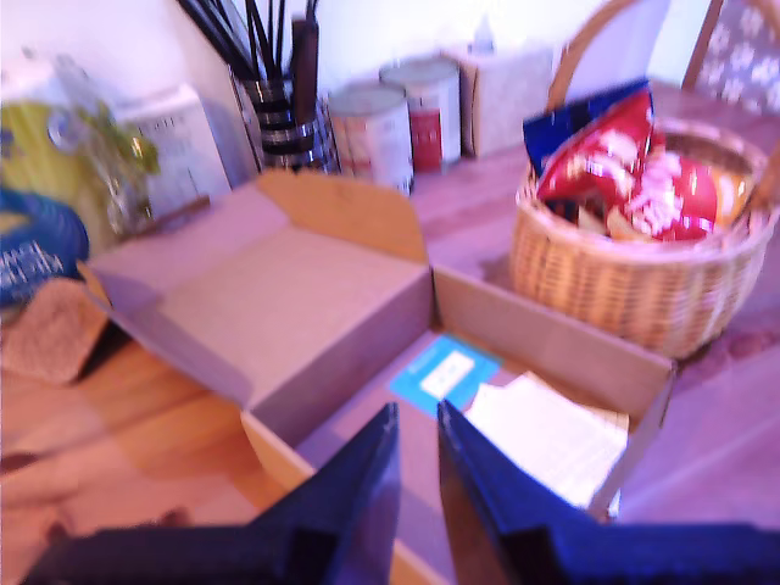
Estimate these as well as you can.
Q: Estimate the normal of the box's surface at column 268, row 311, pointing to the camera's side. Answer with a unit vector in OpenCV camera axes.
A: x=-0.09, y=-0.74, z=-0.66
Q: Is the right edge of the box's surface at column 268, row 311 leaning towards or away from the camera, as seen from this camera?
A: Towards
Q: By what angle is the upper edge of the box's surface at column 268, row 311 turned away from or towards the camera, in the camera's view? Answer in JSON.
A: {"direction": "away", "degrees": 48}
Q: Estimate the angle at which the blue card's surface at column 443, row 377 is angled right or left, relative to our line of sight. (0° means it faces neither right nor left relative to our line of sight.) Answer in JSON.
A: {"direction": "left", "degrees": 4}
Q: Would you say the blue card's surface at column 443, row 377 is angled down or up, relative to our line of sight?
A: Up
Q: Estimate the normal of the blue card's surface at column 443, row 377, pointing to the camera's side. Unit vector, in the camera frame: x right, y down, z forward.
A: x=-0.11, y=-0.78, z=-0.62
